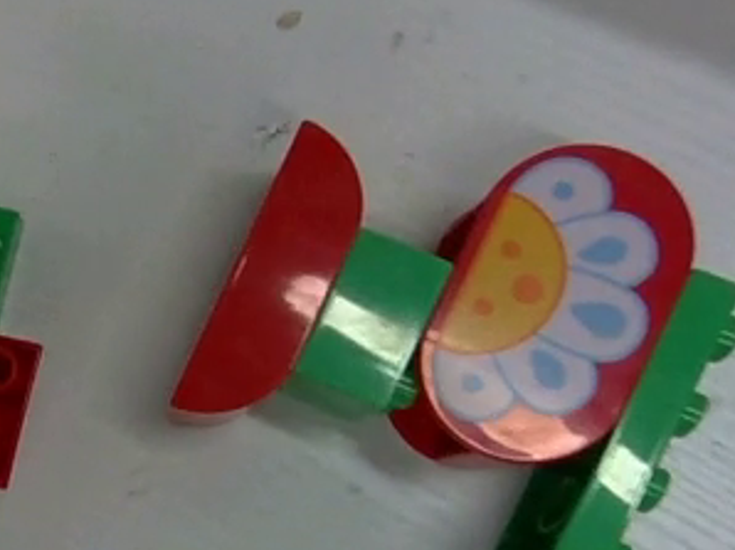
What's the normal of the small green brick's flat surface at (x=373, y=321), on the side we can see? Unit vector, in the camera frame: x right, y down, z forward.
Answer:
x=0.19, y=-0.21, z=-0.96
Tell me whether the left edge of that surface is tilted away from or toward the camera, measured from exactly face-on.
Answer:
Toward.
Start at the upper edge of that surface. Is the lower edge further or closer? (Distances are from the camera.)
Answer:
Closer.
